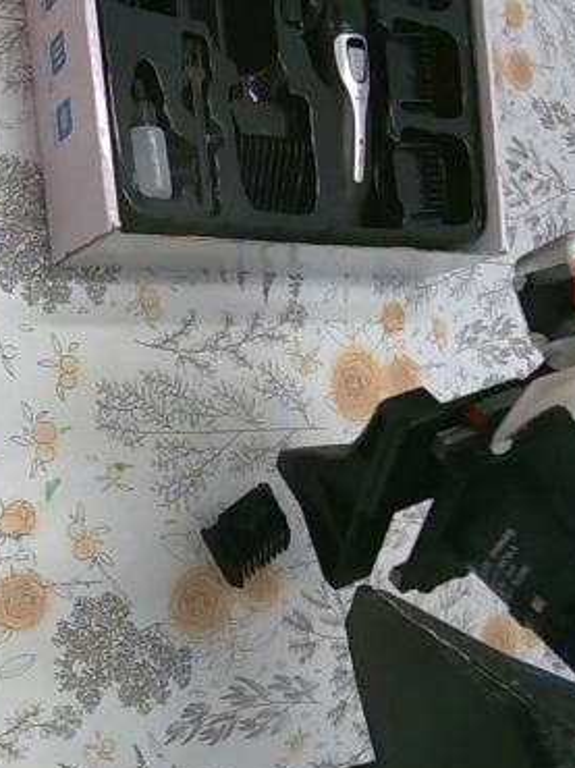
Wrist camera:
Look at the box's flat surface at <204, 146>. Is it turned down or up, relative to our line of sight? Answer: Up
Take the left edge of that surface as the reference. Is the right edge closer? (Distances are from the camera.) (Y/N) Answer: N
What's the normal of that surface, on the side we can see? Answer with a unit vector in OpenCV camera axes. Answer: [0.68, -0.12, -0.72]
